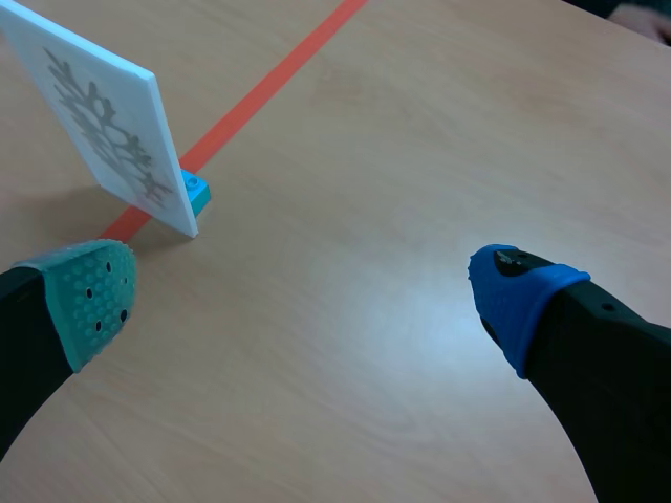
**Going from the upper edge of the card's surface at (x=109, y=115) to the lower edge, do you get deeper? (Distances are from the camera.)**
yep

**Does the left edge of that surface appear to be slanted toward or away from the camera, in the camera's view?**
away

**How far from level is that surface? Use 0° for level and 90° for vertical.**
87 deg

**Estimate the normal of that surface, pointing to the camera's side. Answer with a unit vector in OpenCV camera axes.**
[-0.46, 0.76, -0.46]

